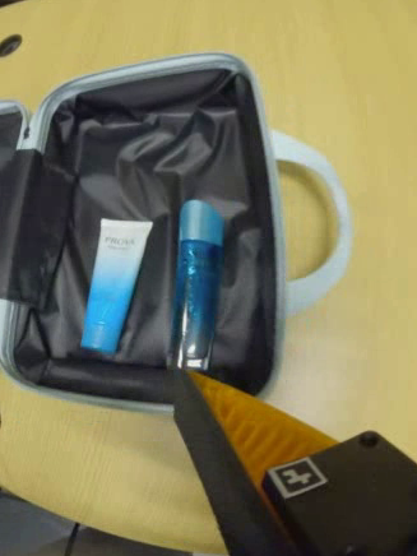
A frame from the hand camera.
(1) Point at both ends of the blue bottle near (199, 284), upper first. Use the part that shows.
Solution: (203, 199) and (190, 369)
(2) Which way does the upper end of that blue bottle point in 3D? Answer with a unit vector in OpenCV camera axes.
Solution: (0.05, -0.99, 0.09)
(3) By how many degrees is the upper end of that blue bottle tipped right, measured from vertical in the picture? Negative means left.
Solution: 5
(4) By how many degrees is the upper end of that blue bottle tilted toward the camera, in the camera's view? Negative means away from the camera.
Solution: -4
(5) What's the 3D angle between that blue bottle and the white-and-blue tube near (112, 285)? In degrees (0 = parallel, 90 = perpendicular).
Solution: 14°
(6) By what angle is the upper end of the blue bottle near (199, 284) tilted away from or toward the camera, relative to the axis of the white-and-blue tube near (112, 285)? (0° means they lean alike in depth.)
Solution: toward the camera by 13°
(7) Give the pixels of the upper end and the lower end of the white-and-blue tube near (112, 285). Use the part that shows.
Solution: (128, 217) and (95, 353)
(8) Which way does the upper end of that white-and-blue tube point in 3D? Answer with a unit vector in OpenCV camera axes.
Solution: (0.11, -0.94, 0.32)
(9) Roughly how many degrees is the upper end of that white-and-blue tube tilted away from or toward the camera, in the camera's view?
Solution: away from the camera by 16°
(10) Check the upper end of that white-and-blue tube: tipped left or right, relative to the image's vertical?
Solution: right
